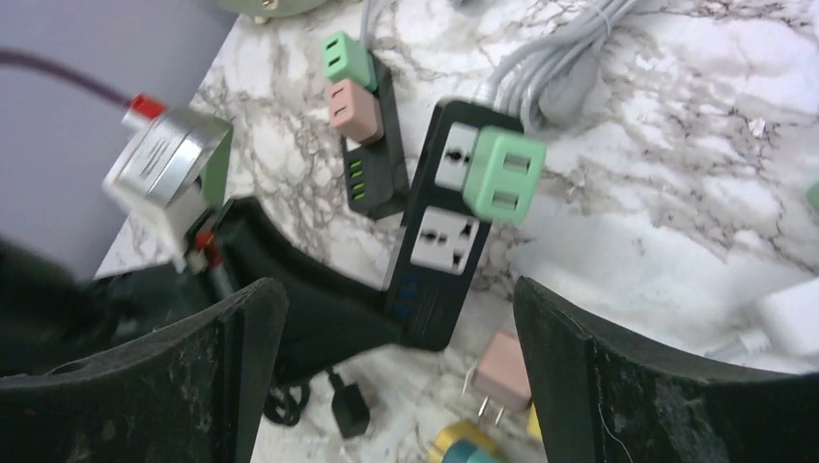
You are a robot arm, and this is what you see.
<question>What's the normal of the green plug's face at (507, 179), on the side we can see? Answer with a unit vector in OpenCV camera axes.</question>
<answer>(0.02, 0.18, -0.98)</answer>
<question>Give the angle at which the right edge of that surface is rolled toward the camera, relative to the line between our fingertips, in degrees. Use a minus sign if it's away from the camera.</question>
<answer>-2</answer>
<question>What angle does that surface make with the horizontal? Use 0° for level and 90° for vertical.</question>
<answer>37 degrees</answer>
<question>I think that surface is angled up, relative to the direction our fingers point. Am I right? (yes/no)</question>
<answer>yes</answer>
